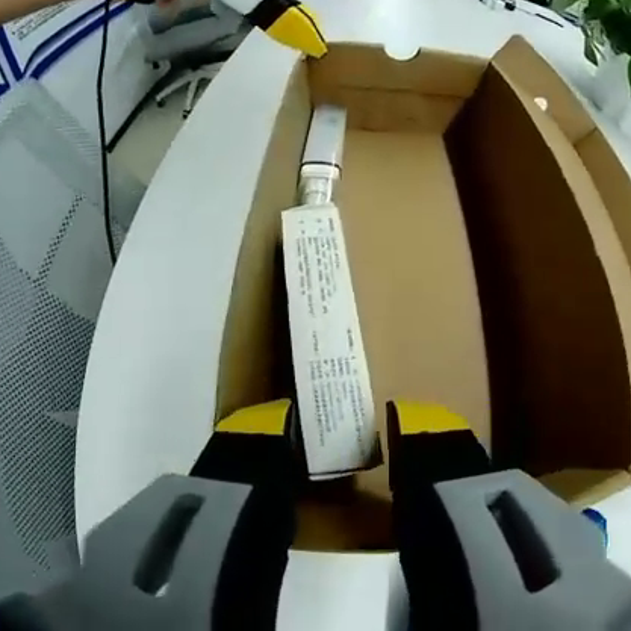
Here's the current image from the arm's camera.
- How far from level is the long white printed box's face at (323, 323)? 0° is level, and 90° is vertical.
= 1 degree
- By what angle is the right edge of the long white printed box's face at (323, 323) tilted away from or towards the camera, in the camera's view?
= 2 degrees towards
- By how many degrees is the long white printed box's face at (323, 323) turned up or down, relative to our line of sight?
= 18 degrees up
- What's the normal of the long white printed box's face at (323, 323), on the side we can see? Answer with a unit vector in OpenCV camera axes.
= (-0.06, -0.33, -0.94)
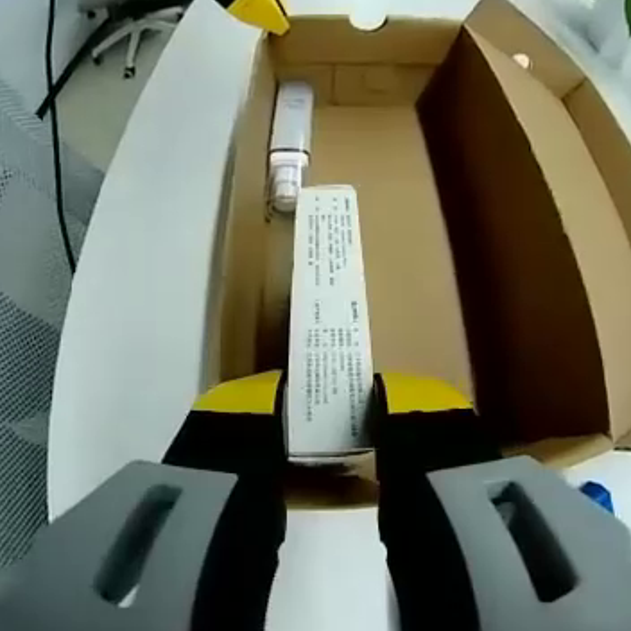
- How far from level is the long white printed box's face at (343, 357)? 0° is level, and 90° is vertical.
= 9 degrees
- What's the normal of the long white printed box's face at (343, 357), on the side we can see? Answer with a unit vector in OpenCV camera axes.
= (-0.02, -0.46, -0.89)
